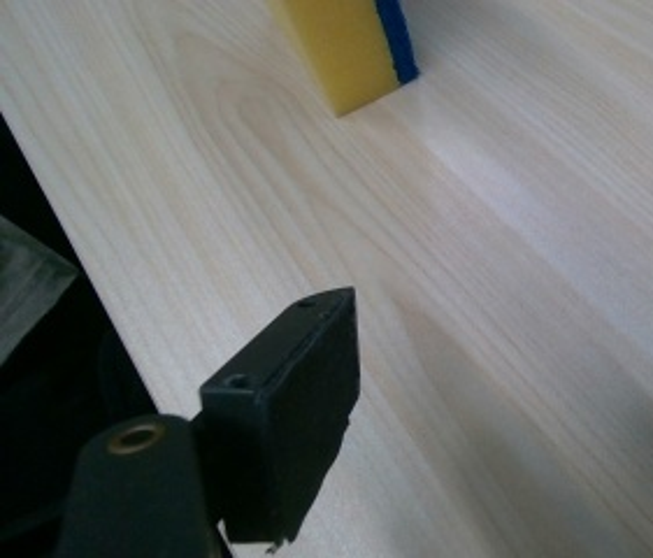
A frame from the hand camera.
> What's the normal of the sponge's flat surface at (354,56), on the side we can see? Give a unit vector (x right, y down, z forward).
(0.33, 0.76, -0.56)
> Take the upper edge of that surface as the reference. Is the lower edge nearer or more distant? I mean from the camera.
More distant
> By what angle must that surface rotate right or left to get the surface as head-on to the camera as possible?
Turn it left by 23°
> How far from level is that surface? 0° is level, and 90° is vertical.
88°
